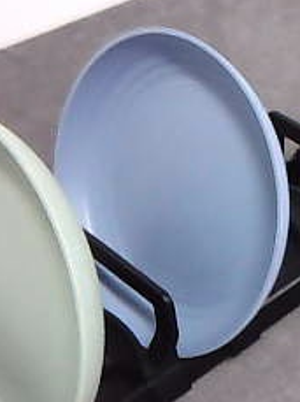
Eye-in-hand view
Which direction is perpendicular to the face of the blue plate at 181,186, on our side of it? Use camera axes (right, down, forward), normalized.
[-0.72, 0.05, -0.70]
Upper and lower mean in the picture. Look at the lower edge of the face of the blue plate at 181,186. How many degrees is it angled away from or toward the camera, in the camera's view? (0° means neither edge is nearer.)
away by 3 degrees
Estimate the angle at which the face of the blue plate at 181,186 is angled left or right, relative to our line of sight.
left by 44 degrees
